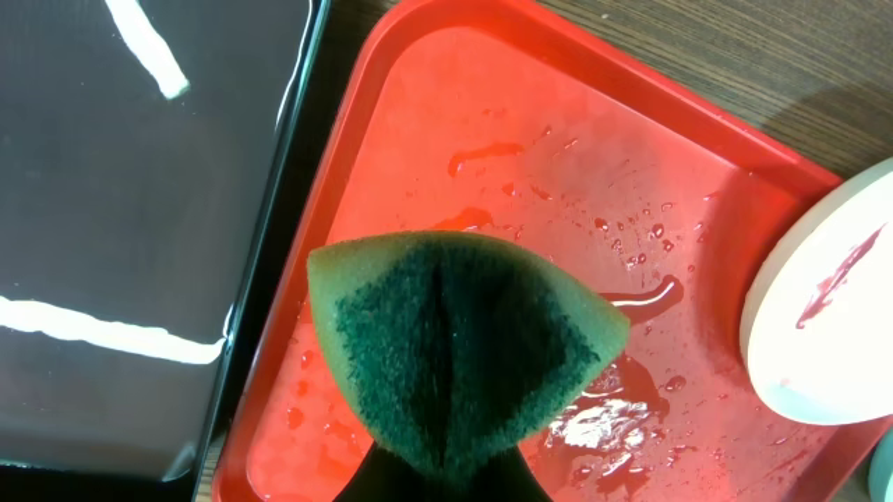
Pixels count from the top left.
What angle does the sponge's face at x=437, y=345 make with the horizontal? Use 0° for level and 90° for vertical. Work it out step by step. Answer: Normal (right, down, forward): [0.08, -0.30, -0.95]
Up: [0.19, 0.33, -0.92]
Result: 37 degrees
